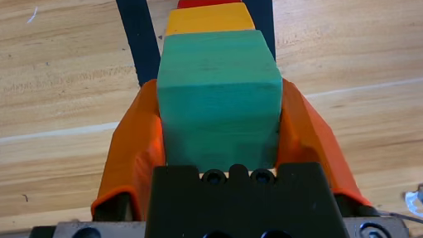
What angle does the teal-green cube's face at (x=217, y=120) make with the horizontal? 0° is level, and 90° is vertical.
1 degree
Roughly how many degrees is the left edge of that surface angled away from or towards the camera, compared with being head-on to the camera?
towards the camera by 5 degrees
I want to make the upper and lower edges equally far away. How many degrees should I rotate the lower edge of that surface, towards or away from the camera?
turn it towards the camera by 36 degrees
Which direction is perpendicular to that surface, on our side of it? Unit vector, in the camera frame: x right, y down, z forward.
x=0.05, y=0.58, z=-0.81
